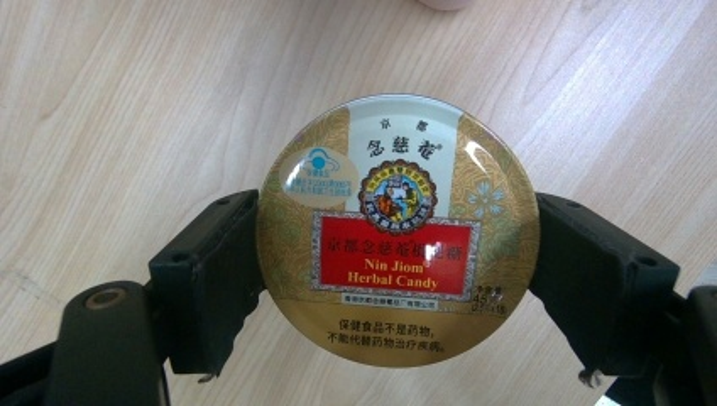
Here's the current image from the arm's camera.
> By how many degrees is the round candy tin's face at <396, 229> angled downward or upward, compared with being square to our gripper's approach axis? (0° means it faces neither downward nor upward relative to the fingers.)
5° up
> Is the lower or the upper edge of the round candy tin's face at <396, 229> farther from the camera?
Lower
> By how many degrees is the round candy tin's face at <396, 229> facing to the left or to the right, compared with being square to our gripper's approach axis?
4° left
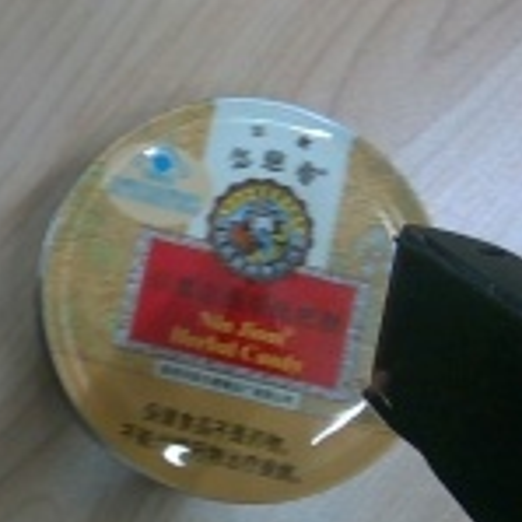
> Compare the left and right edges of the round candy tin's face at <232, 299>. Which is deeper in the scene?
Right
